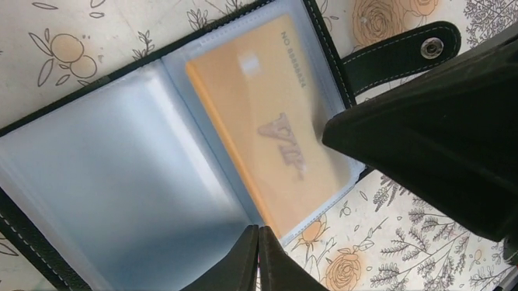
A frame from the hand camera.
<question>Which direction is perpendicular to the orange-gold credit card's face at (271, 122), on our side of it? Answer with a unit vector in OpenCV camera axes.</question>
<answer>[0.45, 0.00, -0.89]</answer>
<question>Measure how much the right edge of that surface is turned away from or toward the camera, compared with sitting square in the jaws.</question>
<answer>28° away from the camera.</answer>
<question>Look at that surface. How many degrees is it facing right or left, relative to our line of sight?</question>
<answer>29° right.</answer>
